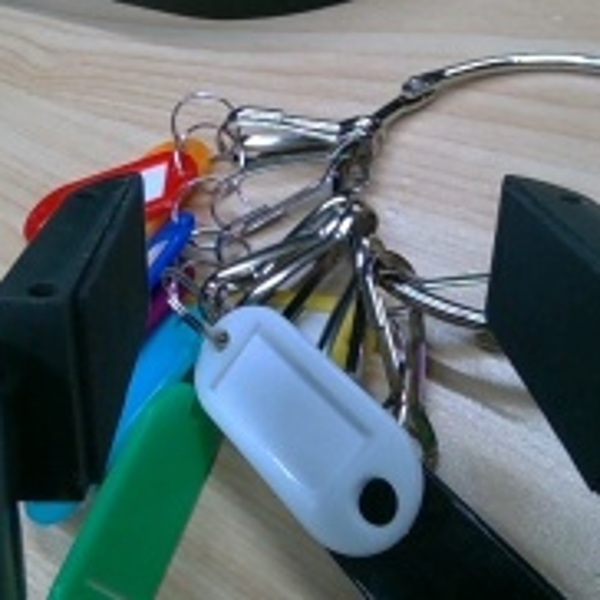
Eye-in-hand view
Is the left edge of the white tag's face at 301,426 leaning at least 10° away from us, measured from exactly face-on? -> Yes
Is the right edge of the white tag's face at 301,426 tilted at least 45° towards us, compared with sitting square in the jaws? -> No
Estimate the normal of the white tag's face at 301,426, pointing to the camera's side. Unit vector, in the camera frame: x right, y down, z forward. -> [-0.37, -0.34, -0.87]
